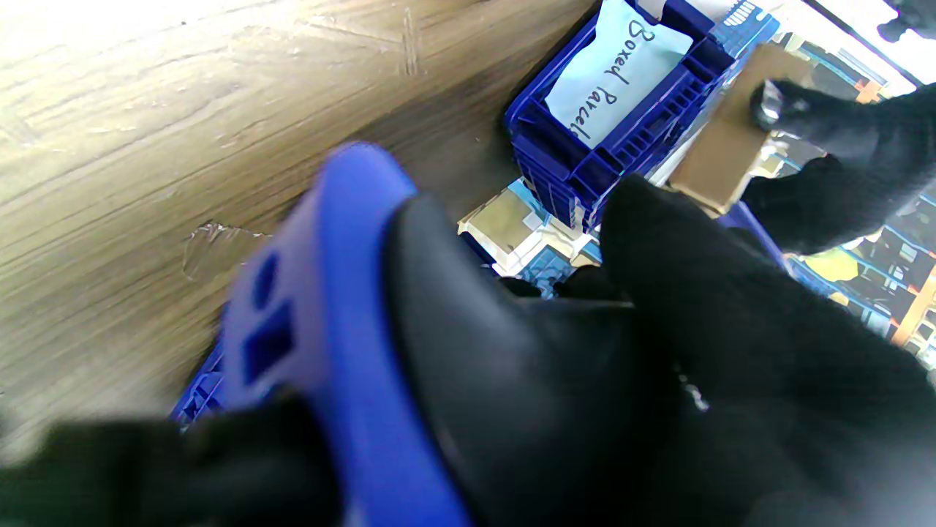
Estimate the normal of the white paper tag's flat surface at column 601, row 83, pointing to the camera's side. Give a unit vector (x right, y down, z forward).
(-0.16, 0.02, -0.99)
